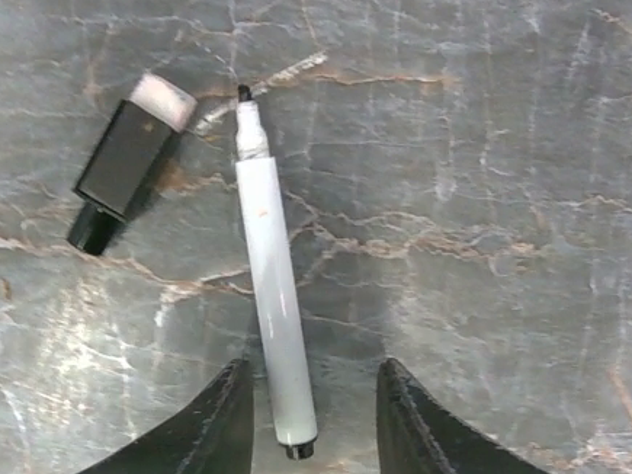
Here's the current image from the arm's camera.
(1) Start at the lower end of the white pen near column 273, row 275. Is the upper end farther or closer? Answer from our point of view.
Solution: Closer
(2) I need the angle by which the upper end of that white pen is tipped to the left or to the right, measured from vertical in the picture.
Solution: Left by 9 degrees
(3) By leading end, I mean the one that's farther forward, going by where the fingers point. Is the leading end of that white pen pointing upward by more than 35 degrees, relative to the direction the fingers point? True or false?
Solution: True
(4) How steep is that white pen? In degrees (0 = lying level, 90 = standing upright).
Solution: 0 degrees
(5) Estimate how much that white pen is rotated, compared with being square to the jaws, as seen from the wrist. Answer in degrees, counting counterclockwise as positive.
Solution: 10
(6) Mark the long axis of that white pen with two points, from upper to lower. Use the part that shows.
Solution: column 243, row 86 and column 303, row 458
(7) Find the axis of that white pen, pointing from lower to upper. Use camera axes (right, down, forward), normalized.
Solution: (-0.14, -0.98, -0.11)
